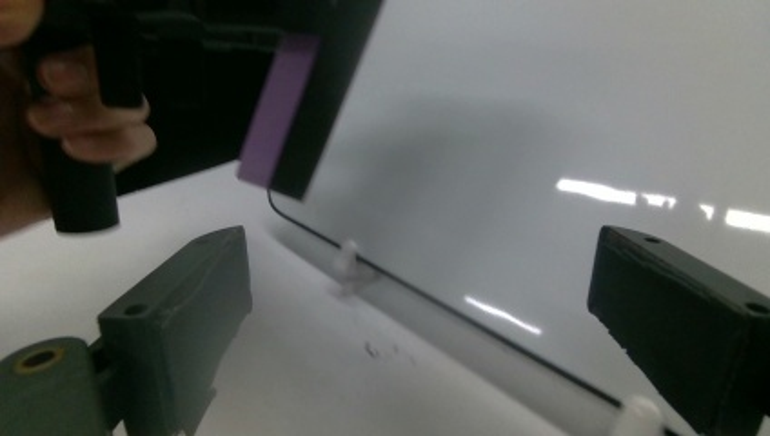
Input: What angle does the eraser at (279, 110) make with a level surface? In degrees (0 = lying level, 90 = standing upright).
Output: 60°
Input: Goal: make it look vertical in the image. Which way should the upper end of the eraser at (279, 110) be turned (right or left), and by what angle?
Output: turn it left by 18°
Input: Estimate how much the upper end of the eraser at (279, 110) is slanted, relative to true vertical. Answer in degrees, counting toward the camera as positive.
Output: 0
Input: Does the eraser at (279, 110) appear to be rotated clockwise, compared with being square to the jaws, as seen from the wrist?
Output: yes
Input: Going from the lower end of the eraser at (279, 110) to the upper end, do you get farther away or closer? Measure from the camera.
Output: closer
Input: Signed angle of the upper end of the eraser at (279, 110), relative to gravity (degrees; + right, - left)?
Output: 30
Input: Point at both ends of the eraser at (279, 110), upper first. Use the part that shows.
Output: (305, 31) and (254, 184)
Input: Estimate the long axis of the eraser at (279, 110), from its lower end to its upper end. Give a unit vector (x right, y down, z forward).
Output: x=0.40, y=-0.86, z=-0.32
